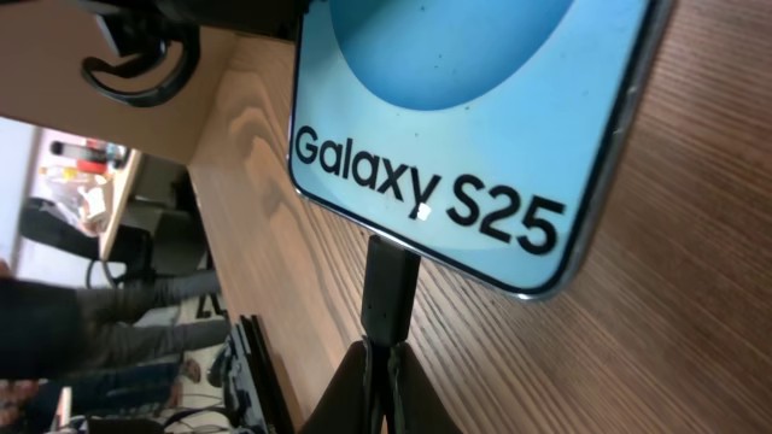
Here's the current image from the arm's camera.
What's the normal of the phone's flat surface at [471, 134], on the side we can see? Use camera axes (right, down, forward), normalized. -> (-0.66, 0.14, -0.74)
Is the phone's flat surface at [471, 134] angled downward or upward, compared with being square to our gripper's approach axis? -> up
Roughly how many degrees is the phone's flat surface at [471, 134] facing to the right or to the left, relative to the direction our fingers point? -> left by 42 degrees
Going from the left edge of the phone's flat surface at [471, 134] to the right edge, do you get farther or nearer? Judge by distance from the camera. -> nearer
